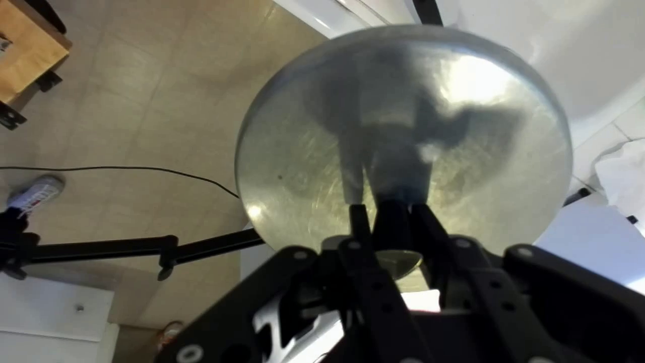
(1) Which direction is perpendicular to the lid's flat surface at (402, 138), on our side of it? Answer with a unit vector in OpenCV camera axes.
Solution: x=-0.09, y=0.57, z=-0.82
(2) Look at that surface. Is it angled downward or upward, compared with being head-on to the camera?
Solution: Downward
